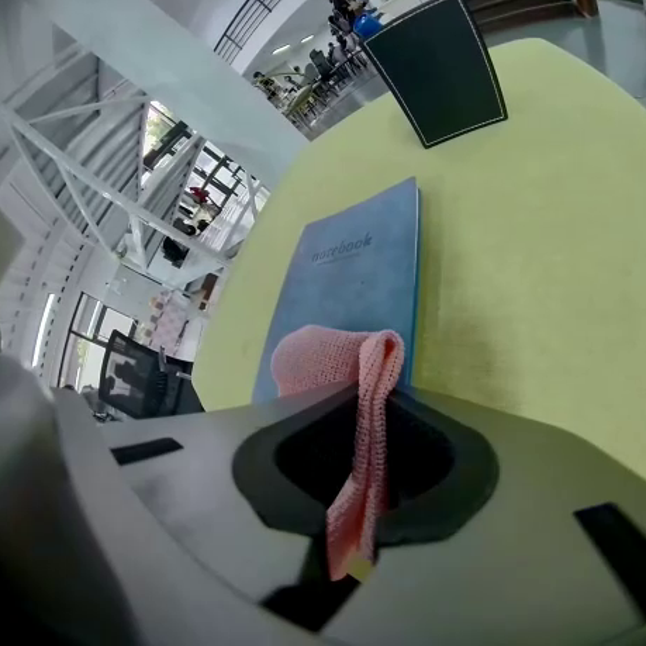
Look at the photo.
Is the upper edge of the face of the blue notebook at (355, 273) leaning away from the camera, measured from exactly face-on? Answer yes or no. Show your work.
Normal (right, down, forward): (-0.73, -0.26, -0.63)
Result: Yes.
